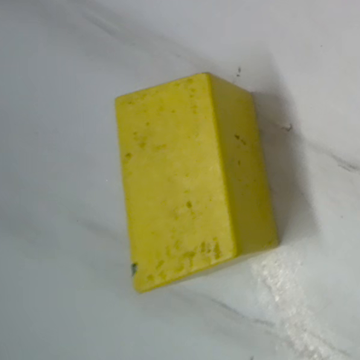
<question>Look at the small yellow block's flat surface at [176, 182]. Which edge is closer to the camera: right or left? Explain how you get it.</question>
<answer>Normal (right, down, forward): [-0.53, -0.09, -0.84]
Result: the right edge</answer>
